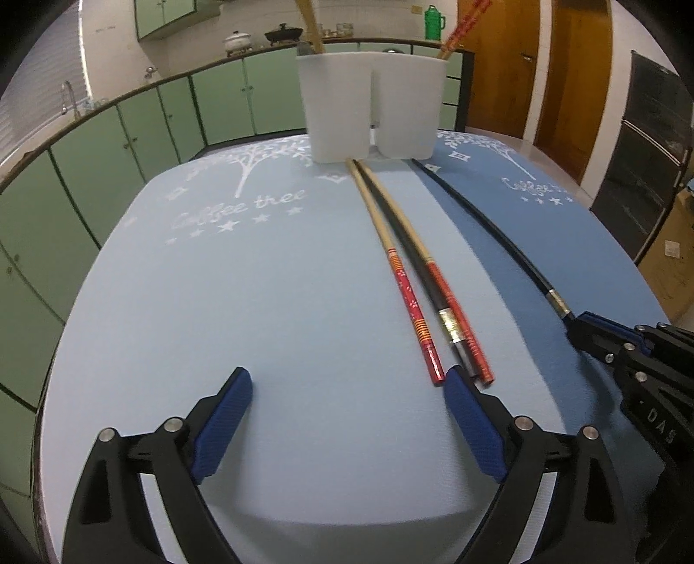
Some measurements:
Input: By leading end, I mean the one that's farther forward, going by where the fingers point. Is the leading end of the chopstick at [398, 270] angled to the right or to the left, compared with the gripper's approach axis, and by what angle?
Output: left by 12 degrees
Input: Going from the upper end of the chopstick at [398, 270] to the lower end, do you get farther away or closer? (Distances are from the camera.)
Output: closer
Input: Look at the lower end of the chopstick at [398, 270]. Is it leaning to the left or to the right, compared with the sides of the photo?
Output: right
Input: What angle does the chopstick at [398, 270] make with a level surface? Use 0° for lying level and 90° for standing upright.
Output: 0 degrees
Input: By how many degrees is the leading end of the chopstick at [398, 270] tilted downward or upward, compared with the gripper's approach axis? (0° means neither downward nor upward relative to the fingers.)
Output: up by 36 degrees
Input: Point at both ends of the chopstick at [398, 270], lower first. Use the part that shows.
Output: [439, 384] and [349, 159]
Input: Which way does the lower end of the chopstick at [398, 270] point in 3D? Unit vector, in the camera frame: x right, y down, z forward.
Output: [0.17, 0.74, -0.65]
